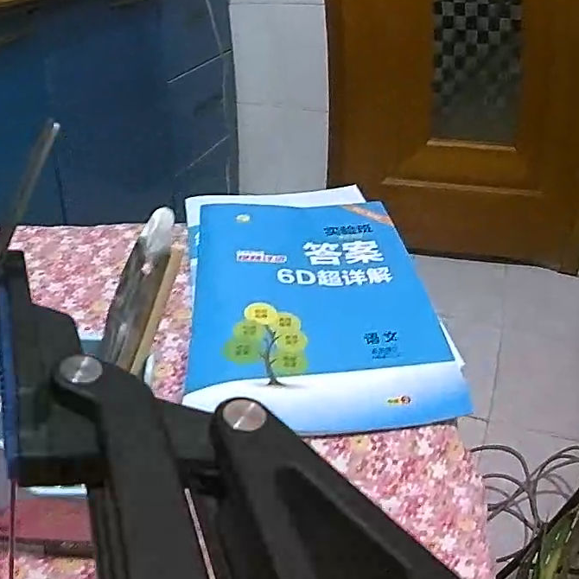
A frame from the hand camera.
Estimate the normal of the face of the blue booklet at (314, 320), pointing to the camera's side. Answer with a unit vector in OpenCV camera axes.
(0.14, -0.80, -0.58)
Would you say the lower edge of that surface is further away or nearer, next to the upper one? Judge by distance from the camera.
Nearer.
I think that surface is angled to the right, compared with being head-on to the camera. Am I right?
Yes.
